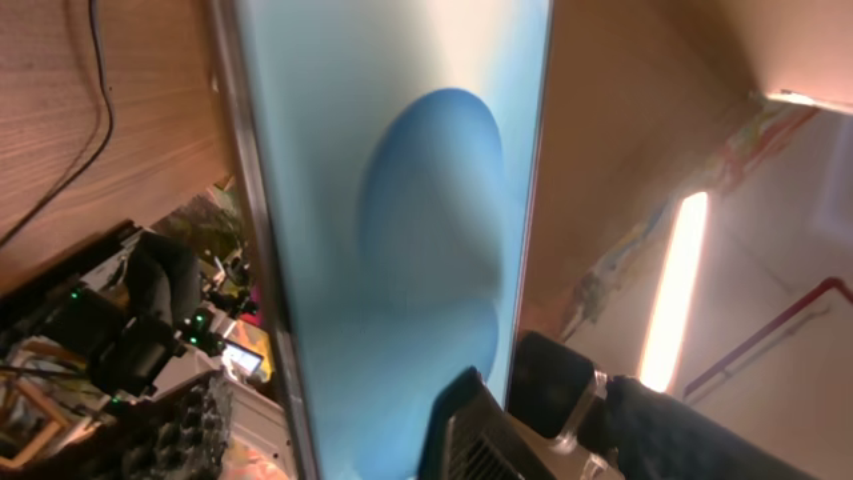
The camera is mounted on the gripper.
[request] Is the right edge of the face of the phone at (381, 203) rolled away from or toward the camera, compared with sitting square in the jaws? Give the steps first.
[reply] Normal (right, down, forward): [0.71, 0.31, -0.63]
Line between the fingertips: [1.00, 0.01, 0.00]
Result: away
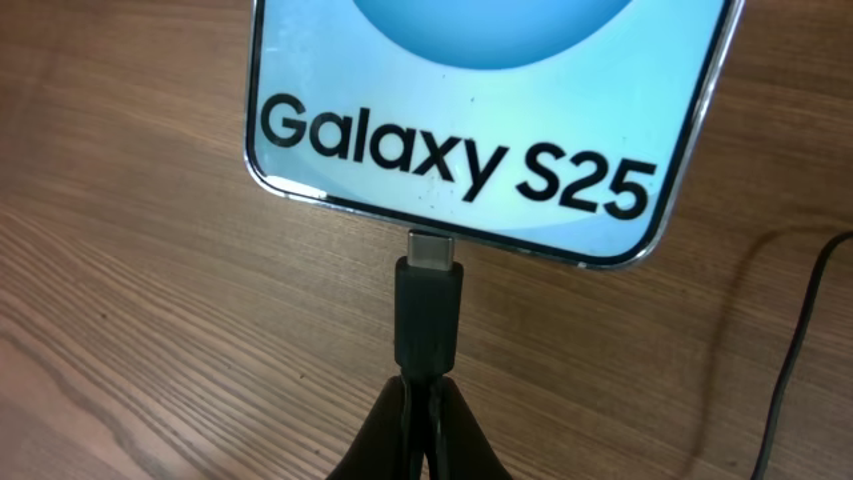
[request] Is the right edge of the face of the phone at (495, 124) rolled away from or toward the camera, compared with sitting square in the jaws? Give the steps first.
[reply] Normal (right, down, forward): [-0.19, 0.17, -0.97]
Line between the fingertips: [1.00, 0.01, 0.00]
Result: toward
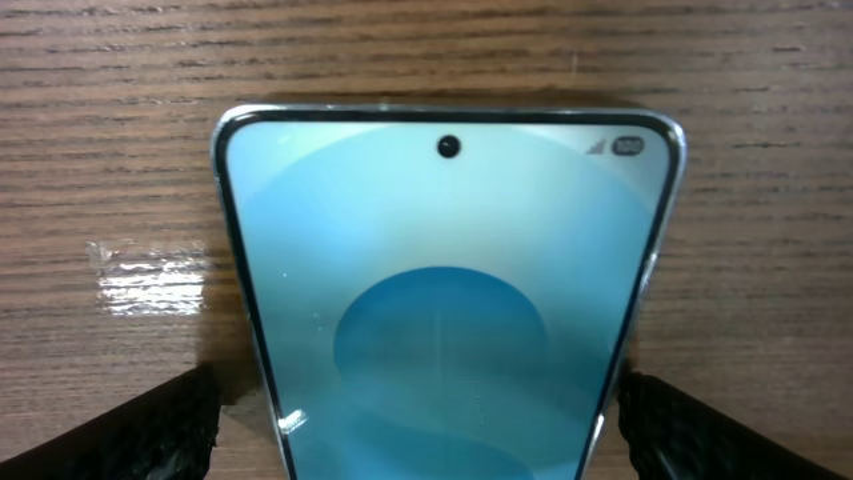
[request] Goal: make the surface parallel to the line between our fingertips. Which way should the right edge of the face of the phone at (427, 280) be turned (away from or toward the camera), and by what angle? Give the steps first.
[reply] Normal (right, down, forward): [0.03, 0.47, -0.88]
Line between the fingertips: [1.00, 0.01, 0.00]
Result: turn it toward the camera by 2 degrees
